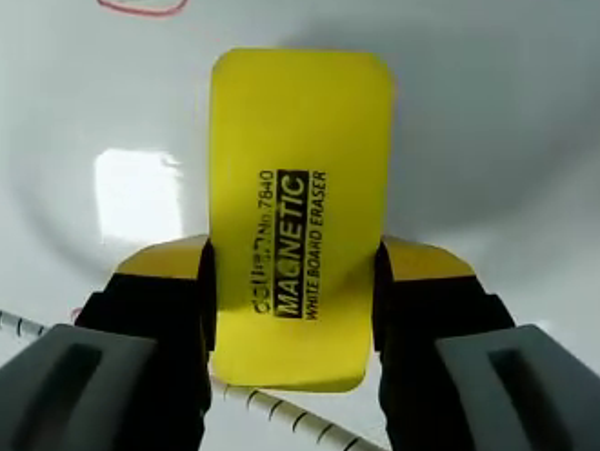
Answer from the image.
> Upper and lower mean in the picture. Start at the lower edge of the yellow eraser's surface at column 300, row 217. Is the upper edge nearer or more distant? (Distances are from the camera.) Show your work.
Normal (right, down, forward): x=-0.03, y=0.32, z=-0.95
Result: Nearer.
